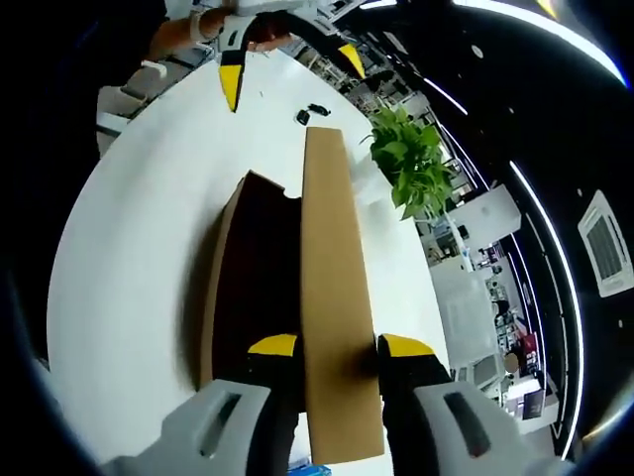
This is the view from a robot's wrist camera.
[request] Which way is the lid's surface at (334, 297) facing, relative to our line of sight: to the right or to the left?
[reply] To the right
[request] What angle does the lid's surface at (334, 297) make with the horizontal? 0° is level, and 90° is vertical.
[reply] 37°
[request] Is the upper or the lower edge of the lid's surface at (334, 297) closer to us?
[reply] The lower edge
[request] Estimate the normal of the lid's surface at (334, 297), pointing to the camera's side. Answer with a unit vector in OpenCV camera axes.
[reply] x=0.07, y=-0.57, z=-0.82
